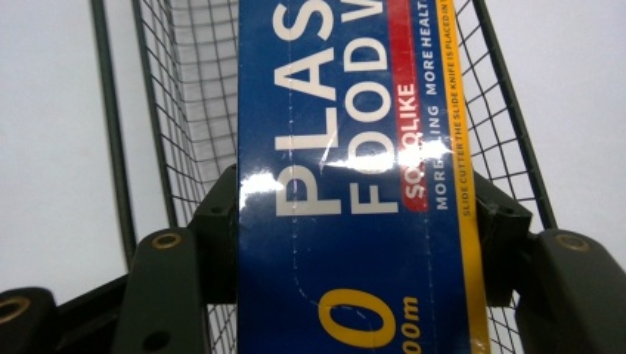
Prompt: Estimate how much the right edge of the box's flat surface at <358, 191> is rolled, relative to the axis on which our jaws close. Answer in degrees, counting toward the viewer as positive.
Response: 5

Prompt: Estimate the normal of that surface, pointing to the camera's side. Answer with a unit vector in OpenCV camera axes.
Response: (-0.08, -0.15, -0.99)

